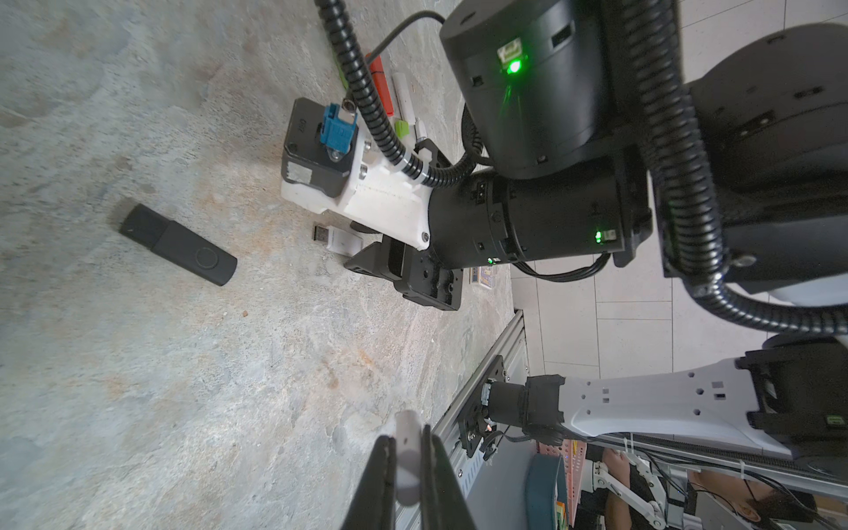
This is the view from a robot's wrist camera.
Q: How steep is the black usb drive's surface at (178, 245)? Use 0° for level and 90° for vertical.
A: 4°
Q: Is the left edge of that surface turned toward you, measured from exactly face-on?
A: Yes
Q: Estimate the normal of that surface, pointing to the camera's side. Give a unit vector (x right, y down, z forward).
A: (0.81, -0.07, -0.58)
